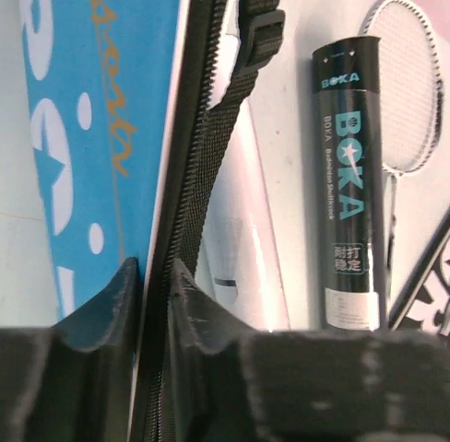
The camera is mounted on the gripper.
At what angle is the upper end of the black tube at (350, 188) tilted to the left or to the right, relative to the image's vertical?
2° to the left
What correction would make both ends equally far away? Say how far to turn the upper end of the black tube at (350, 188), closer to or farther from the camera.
turn it 2° farther from the camera
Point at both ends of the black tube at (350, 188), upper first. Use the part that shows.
(344, 39) and (355, 330)
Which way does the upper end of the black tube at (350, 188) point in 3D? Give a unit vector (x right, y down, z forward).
x=-0.07, y=-0.99, z=-0.10
